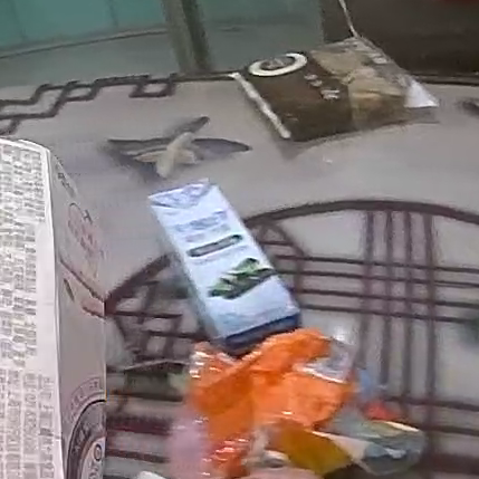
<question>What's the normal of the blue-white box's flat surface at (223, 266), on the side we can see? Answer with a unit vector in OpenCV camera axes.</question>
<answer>(-0.12, -0.77, -0.63)</answer>
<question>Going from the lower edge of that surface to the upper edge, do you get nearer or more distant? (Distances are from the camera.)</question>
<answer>more distant</answer>
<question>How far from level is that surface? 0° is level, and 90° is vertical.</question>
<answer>1°</answer>
